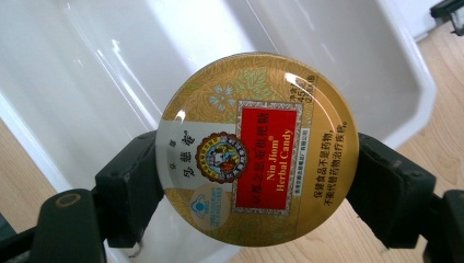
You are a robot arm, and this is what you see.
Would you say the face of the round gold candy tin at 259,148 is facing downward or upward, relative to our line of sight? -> Downward
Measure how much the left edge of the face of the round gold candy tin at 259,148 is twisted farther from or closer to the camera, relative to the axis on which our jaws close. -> 2 degrees farther from the camera
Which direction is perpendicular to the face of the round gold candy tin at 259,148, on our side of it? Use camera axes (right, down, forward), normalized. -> x=-0.03, y=0.20, z=-0.98
